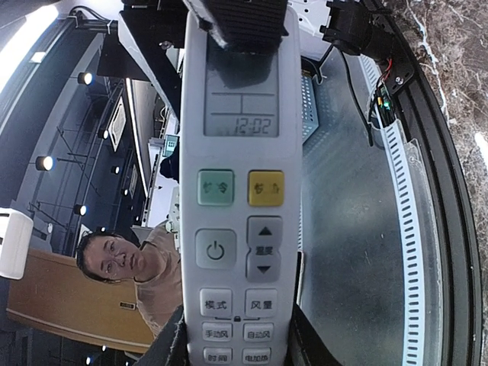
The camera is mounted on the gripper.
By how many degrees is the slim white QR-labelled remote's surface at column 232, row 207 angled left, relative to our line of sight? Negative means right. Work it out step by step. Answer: Normal (right, down, forward): x=0.04, y=0.06, z=-1.00
Result: 0
